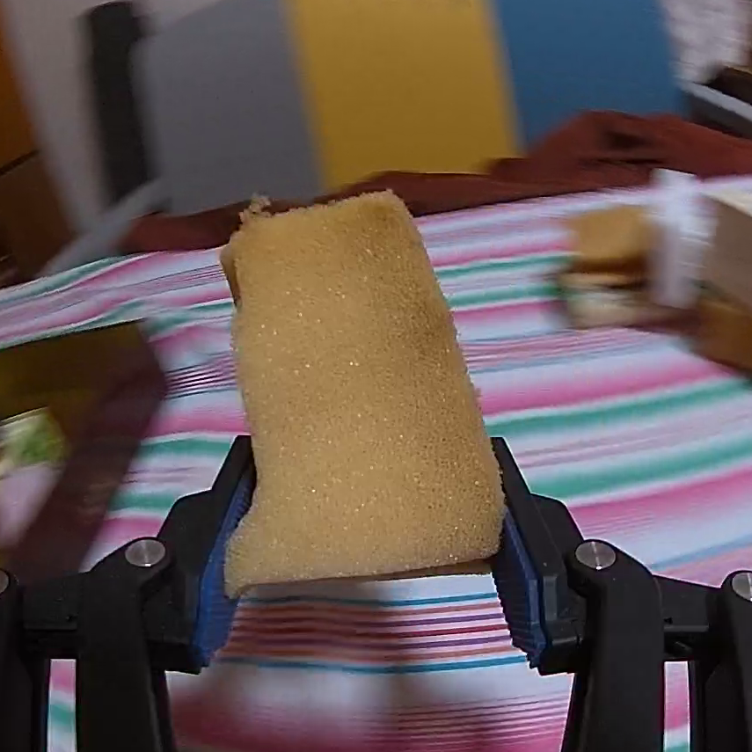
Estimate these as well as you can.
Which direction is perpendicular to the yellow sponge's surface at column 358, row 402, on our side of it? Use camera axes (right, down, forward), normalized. [-0.06, -0.51, -0.86]
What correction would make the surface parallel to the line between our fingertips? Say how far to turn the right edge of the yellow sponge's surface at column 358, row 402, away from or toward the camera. Turn it 4 degrees away from the camera.
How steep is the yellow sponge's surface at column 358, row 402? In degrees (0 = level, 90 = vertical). 23 degrees.
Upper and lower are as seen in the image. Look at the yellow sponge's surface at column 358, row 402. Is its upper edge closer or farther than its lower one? Farther.
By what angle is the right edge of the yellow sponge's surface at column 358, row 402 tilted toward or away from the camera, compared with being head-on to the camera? 6 degrees toward.
